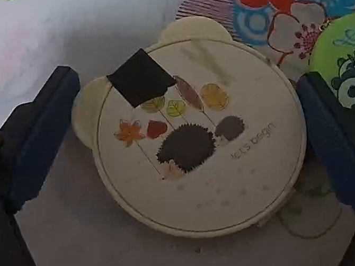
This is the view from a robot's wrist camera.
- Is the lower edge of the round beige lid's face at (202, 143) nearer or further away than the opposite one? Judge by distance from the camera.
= nearer
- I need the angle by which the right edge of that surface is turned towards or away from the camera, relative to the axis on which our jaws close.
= 1 degree towards
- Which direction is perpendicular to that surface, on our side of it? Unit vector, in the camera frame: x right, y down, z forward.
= (-0.02, -0.21, -0.98)
